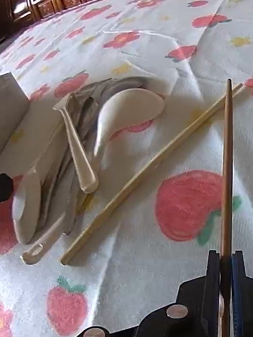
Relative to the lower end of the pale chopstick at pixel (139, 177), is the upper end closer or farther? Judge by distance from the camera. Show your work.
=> Ends: upper (225, 98); lower (61, 263)
Axis, lower to upper (right, down, forward): x=0.71, y=-0.68, z=0.17
Result: Farther
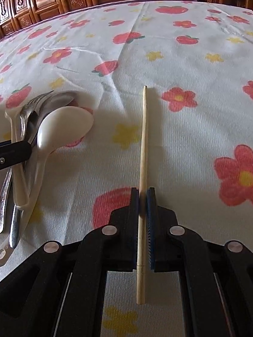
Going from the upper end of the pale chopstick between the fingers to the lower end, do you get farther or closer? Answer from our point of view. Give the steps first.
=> Ends: lower (141, 304); upper (145, 85)
Axis, upper to lower (right, down, forward): x=-0.06, y=0.91, z=-0.41
Result: Closer
